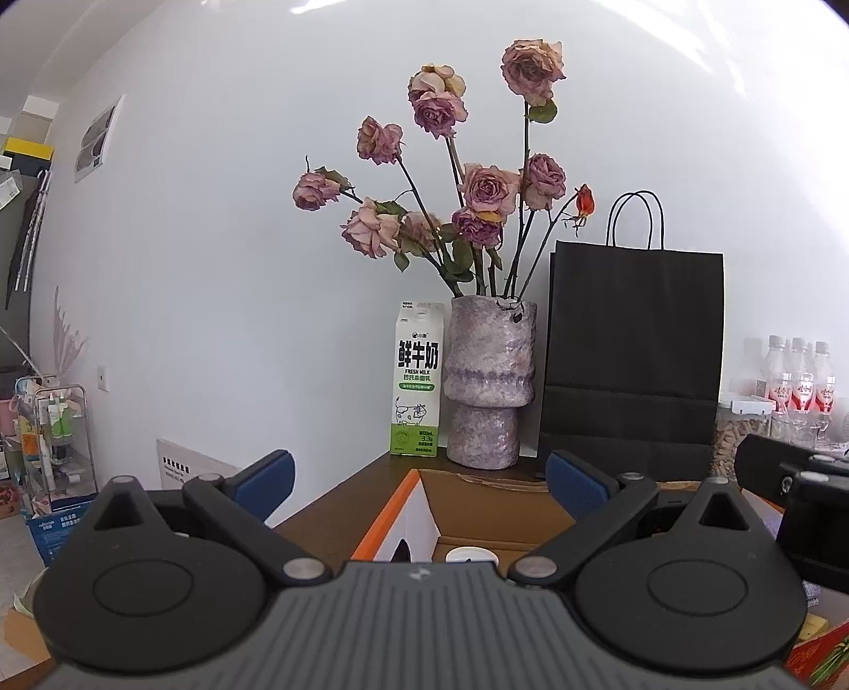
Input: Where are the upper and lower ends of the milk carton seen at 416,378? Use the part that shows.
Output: 421,301 and 411,455
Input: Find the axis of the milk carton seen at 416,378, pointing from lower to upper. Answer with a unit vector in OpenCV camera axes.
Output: (0.06, -1.00, 0.00)
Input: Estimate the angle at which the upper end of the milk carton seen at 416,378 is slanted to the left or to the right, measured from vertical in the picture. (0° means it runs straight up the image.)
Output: 4 deg right
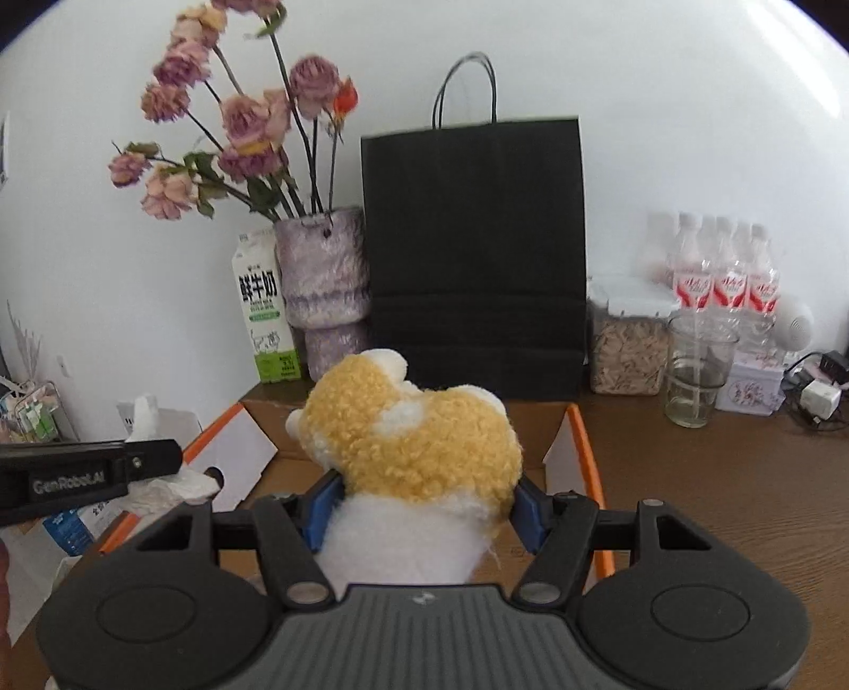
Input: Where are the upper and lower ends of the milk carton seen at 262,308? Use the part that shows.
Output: 248,233 and 281,383
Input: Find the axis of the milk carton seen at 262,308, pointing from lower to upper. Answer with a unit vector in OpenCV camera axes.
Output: (-0.11, -0.94, -0.33)
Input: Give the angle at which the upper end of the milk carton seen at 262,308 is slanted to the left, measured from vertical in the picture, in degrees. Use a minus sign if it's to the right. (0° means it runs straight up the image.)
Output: 12
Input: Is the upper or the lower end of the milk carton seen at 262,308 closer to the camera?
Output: Upper
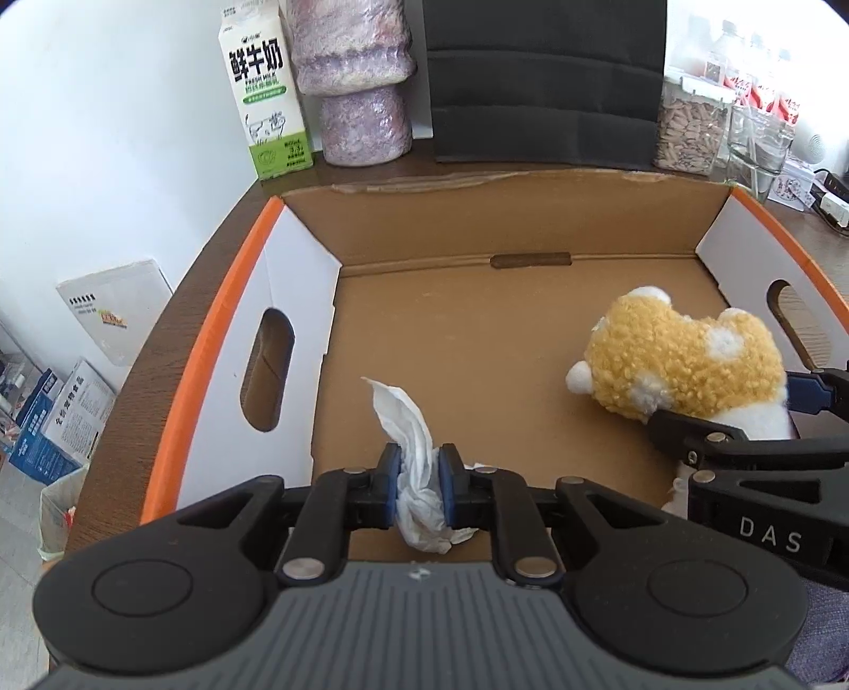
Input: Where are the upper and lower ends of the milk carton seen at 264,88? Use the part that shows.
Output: 245,2 and 286,175
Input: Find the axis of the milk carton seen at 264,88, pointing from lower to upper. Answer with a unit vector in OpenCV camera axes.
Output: (-0.09, -0.68, -0.73)
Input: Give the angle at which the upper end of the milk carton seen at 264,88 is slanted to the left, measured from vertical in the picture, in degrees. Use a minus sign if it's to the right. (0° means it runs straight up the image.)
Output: 13
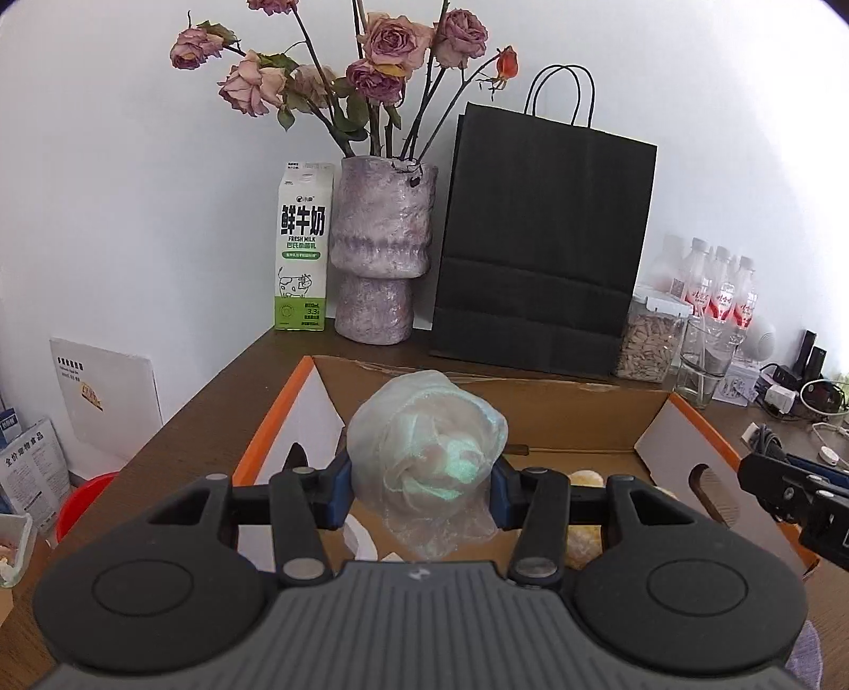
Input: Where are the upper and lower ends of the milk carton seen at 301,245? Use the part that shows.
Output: 308,162 and 297,329
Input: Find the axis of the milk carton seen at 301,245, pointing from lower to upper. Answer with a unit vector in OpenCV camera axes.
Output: (0.13, -0.93, -0.34)
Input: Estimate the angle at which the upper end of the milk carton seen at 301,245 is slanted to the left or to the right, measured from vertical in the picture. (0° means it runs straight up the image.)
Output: 4 deg right
